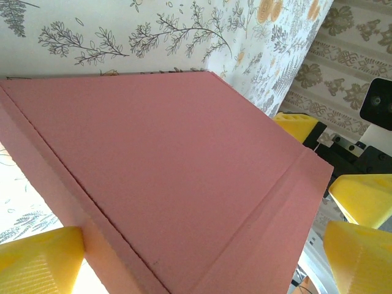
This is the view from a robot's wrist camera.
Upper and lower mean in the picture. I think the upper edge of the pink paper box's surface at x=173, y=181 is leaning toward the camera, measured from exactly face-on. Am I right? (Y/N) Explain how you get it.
Normal (right, down, forward): x=0.40, y=-0.73, z=-0.55
Result: N
